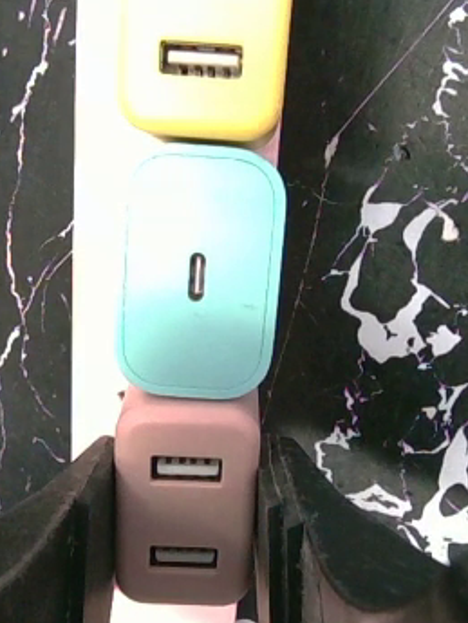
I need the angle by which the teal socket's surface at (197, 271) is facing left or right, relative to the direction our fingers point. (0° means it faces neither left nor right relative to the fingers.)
right by 1 degree
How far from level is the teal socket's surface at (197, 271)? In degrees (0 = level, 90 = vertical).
26 degrees
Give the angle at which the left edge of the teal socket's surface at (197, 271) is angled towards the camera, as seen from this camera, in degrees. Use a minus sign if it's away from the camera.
0
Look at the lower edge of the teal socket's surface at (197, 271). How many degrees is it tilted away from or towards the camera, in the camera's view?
away by 9 degrees
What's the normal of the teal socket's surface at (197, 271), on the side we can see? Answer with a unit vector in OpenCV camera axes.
[0.04, 0.21, -0.98]
